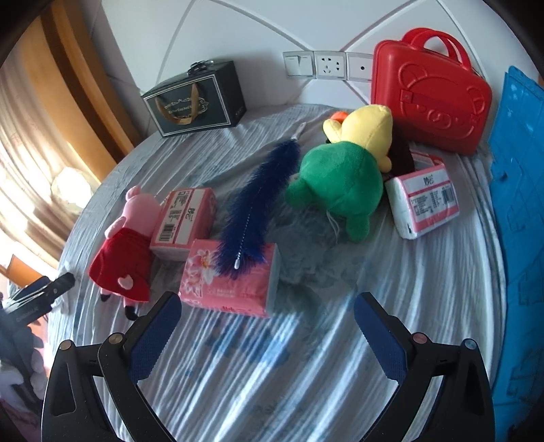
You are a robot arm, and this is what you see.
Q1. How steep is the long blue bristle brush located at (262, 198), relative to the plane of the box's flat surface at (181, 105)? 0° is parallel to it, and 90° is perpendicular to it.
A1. 79 degrees.

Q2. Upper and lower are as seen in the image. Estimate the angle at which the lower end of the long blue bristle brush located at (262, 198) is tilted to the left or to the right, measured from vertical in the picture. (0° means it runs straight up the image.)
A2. 27 degrees left.

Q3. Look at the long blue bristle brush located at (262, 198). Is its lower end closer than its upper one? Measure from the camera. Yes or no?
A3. Yes.

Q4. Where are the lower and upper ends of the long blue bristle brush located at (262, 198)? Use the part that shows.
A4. (223, 275) and (303, 121)

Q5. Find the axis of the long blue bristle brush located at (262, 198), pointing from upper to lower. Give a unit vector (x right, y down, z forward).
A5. x=-0.29, y=0.69, z=-0.67

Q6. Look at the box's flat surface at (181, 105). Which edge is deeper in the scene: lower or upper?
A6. Lower.

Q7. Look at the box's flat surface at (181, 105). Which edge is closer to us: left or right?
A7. Right.

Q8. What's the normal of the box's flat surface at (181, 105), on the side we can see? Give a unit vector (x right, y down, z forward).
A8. x=-0.19, y=0.81, z=-0.55

